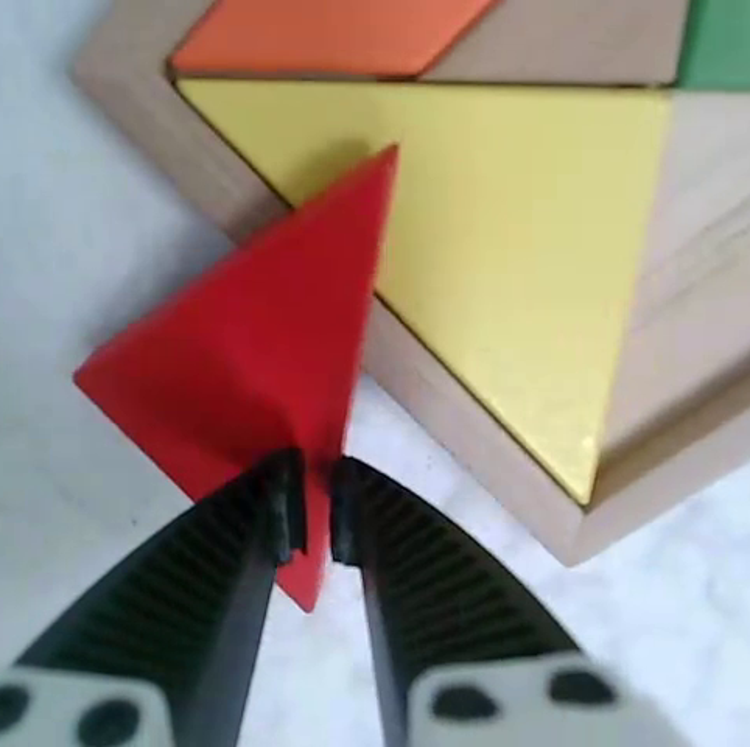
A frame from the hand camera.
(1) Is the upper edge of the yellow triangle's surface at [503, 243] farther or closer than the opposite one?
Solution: closer
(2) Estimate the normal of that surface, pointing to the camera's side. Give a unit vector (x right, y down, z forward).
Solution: (-0.01, 0.42, -0.91)
